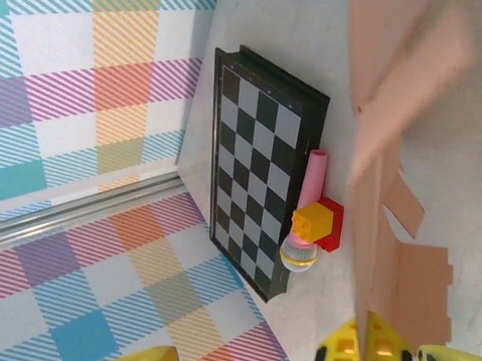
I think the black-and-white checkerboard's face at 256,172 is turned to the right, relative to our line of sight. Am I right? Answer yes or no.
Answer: no
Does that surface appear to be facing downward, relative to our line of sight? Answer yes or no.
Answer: yes
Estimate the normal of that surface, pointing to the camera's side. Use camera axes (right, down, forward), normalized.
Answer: (-0.82, 0.28, -0.49)
